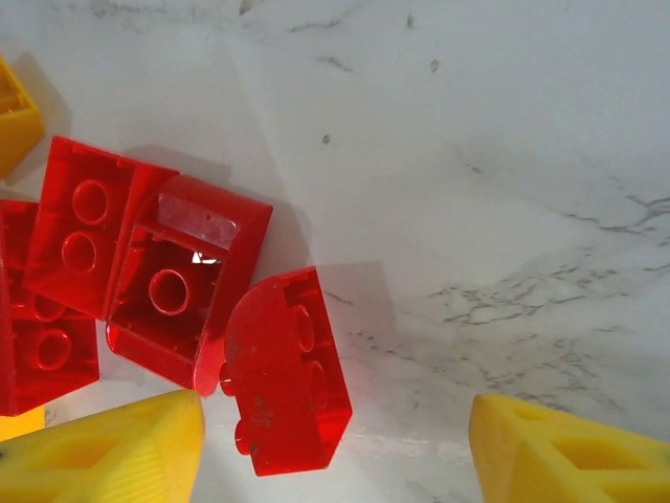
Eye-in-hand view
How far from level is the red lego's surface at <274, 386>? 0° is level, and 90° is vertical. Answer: 4 degrees
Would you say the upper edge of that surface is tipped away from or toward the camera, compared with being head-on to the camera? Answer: Toward
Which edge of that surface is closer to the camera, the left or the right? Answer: Right
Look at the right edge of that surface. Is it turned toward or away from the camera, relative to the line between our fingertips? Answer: Toward
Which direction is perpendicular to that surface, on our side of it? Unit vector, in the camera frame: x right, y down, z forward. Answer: (-0.18, 0.07, -0.98)
